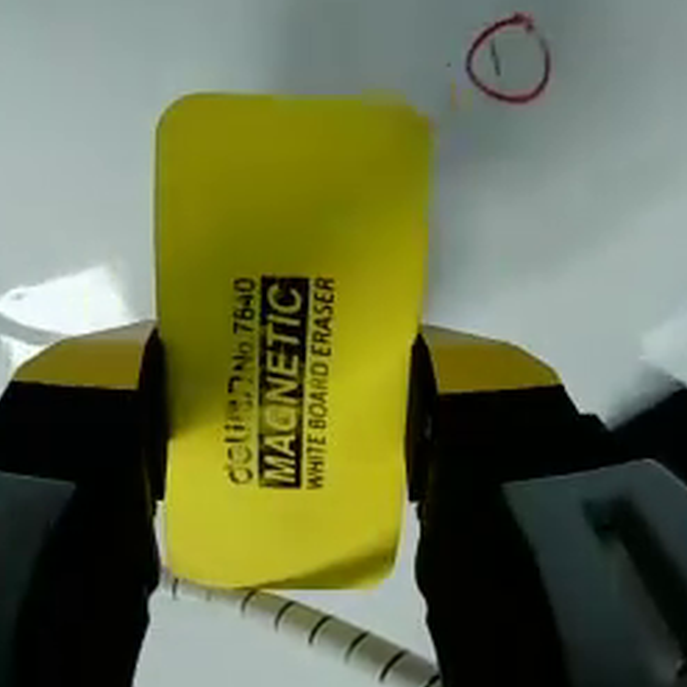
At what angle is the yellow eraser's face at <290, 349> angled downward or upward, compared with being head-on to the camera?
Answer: 19° down.
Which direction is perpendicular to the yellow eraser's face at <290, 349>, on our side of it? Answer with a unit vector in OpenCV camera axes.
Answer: (0.10, 0.31, -0.95)
